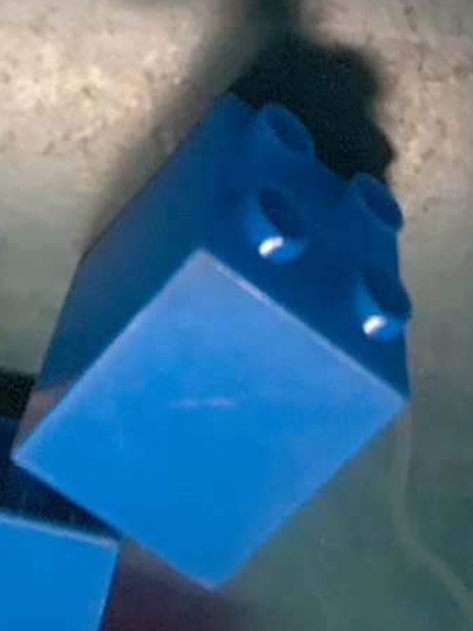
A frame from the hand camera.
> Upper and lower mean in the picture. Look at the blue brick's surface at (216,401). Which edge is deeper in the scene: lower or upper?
lower
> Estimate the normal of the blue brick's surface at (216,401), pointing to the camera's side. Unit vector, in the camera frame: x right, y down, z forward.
x=-0.08, y=0.65, z=-0.75
